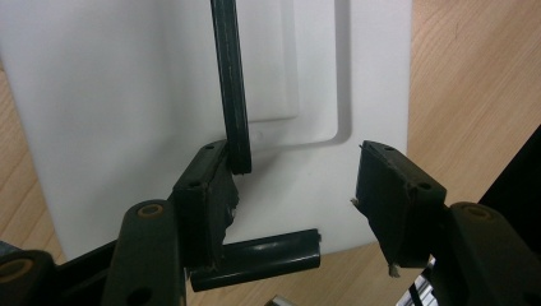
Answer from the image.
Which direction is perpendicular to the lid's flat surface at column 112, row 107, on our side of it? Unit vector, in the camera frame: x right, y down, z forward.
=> [0.20, 0.21, -0.96]
